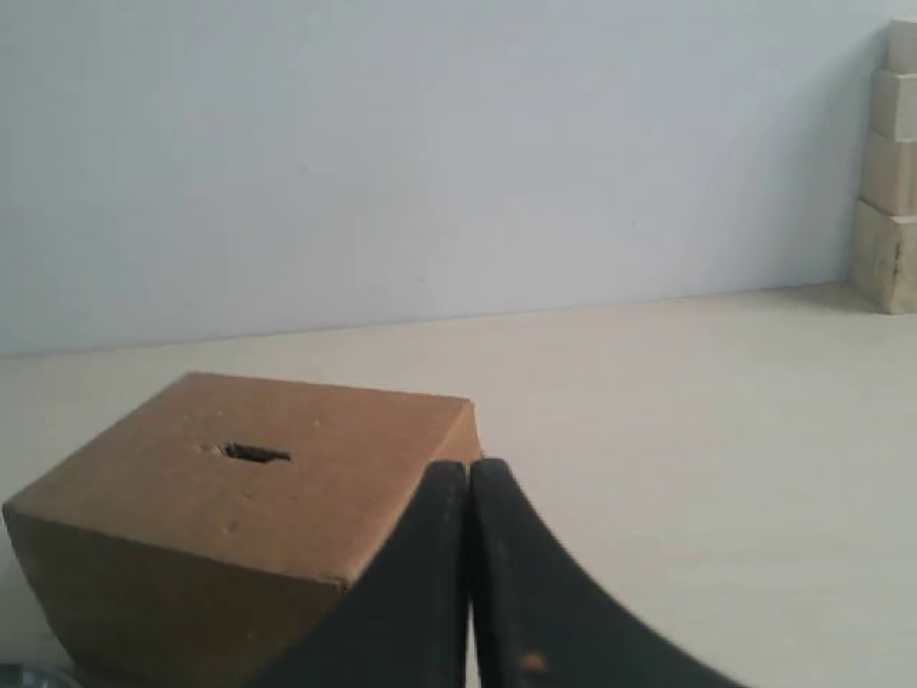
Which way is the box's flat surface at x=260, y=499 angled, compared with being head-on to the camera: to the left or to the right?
left
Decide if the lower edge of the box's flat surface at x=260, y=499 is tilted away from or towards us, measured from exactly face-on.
towards
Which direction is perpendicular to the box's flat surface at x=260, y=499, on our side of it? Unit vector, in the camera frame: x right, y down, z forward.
[-0.15, -0.89, -0.44]
